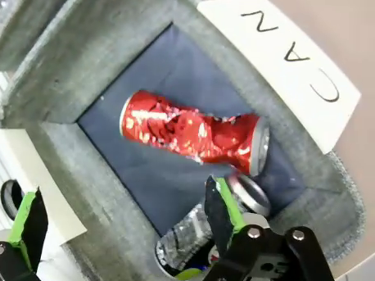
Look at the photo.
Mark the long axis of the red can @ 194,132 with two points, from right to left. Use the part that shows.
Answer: 267,154 and 121,111
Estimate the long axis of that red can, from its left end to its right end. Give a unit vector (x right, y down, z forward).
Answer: x=0.93, y=0.29, z=-0.23
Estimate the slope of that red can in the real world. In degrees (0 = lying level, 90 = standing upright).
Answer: 0 degrees
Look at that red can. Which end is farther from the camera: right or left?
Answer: the left end
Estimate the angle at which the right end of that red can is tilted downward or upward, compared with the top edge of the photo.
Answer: 17 degrees downward
